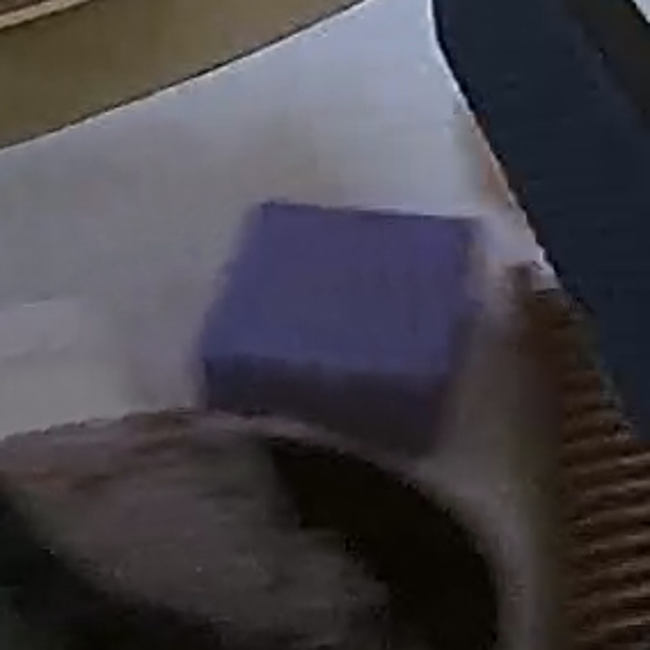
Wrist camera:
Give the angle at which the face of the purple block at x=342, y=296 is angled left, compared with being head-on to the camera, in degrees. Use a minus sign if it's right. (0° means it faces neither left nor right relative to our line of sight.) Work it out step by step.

Normal (right, down, forward): x=-0.02, y=-0.64, z=-0.77
Result: 1

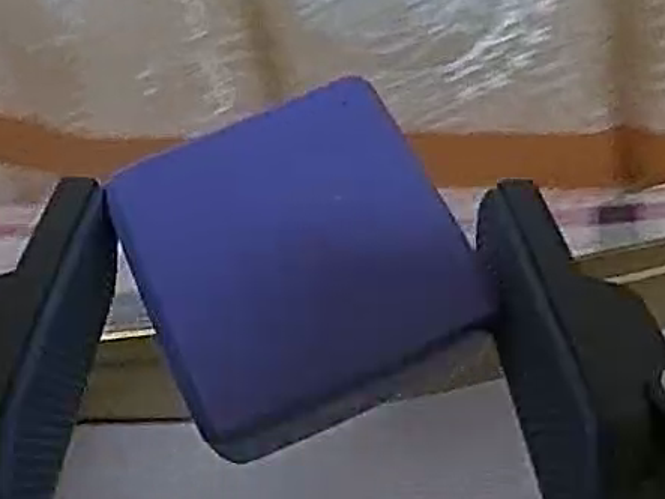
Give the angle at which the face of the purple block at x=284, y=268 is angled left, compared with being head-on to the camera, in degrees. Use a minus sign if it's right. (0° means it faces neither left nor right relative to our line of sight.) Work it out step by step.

Normal (right, down, forward): x=-0.01, y=-0.40, z=-0.92
Result: 3

